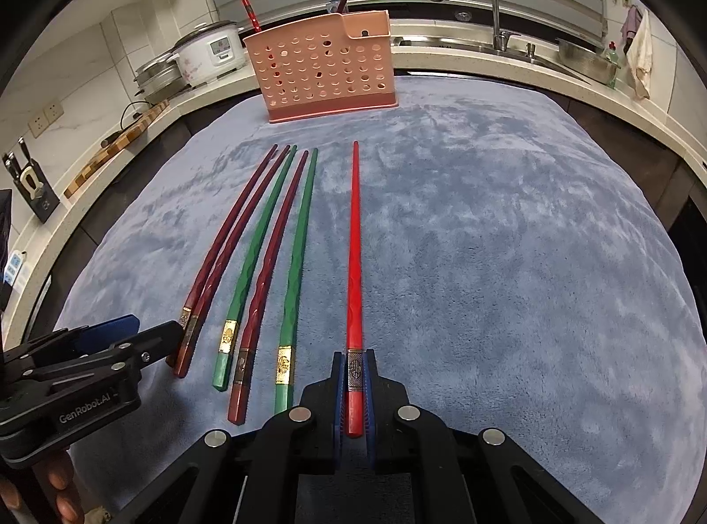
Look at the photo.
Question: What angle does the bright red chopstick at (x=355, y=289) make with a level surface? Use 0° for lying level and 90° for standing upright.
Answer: 2°

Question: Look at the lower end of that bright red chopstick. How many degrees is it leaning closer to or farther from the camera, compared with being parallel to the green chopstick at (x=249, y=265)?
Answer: closer by 1°

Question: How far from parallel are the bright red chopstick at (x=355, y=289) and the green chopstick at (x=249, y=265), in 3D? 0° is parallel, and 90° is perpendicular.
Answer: 2°

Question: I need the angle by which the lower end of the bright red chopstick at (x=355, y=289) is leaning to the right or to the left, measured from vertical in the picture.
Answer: 0°

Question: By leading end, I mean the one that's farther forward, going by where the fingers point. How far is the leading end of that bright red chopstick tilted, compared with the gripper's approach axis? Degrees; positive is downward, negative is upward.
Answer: -41

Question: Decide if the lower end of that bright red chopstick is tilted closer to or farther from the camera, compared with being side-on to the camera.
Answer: closer

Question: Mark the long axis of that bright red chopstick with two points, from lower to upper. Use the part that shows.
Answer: (x=353, y=437) and (x=356, y=141)

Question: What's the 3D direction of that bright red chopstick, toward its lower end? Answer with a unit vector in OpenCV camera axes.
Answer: (-0.01, 0.76, -0.65)

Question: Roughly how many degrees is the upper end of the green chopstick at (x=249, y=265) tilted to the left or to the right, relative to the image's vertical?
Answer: right by 17°

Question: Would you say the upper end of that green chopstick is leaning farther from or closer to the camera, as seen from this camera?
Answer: farther

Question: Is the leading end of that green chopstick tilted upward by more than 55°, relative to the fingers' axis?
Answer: nope

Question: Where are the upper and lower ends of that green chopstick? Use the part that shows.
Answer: (x=295, y=145) and (x=218, y=390)

